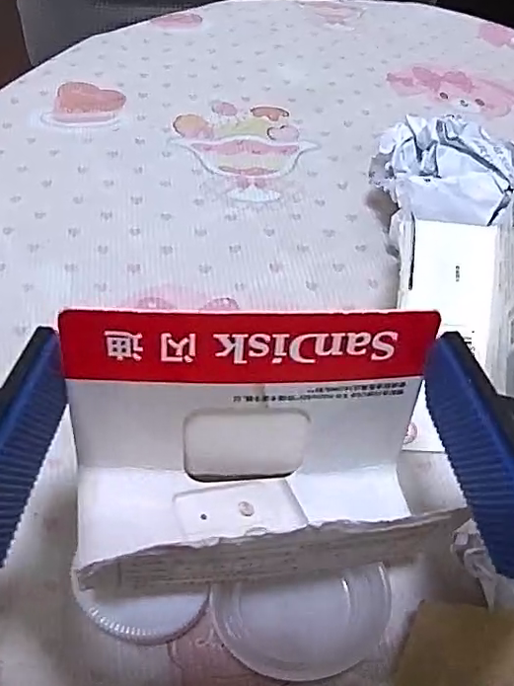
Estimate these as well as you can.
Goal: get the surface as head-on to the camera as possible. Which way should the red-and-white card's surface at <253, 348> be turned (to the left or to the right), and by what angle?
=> turn it to the left by 6°
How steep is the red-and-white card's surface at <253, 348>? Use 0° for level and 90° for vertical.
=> 68°
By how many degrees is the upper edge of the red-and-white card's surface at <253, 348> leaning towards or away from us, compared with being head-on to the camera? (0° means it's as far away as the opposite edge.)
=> towards us by 36°
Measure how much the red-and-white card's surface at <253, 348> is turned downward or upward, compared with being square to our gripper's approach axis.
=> downward by 4°
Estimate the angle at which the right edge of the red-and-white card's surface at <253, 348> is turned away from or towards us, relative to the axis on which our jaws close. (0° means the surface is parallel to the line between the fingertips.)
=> away from us by 4°
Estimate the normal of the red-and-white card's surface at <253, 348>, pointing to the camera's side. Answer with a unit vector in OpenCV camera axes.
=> (0.09, 0.57, -0.82)
